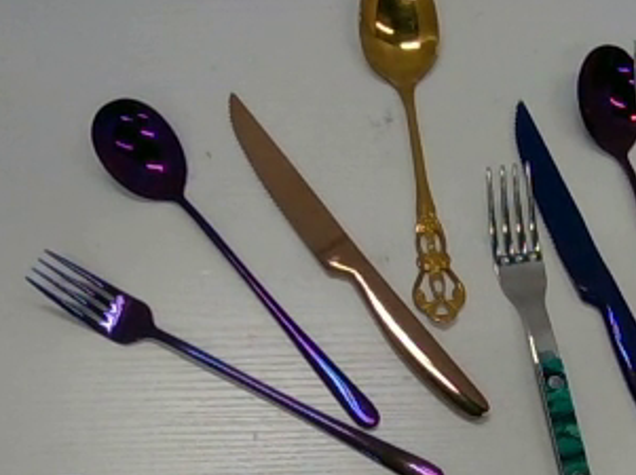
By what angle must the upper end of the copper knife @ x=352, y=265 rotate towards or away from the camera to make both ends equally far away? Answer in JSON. {"turn": "towards", "degrees": 24}
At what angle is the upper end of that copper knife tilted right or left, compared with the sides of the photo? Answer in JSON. {"direction": "left", "degrees": 39}
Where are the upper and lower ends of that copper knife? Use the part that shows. x=220, y=103 and x=476, y=419
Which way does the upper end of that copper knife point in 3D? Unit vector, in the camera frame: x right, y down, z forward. (-0.57, -0.70, 0.43)
